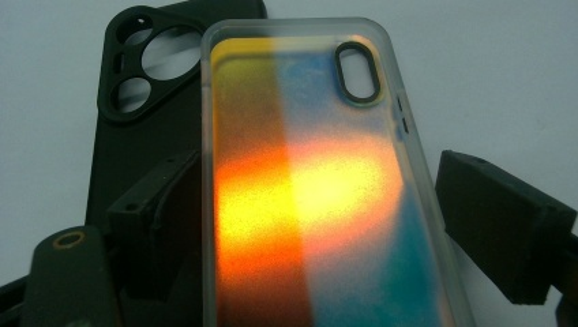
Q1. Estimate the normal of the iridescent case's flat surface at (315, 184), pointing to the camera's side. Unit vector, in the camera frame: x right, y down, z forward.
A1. x=-0.01, y=-0.32, z=-0.95

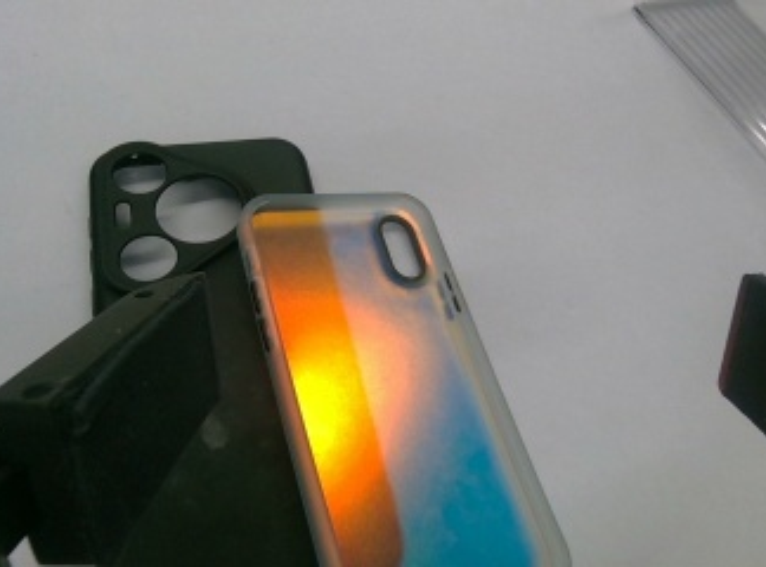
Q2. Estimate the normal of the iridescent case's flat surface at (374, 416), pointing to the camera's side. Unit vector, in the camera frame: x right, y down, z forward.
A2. x=0.25, y=-0.46, z=-0.85

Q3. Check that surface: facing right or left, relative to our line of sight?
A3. Right

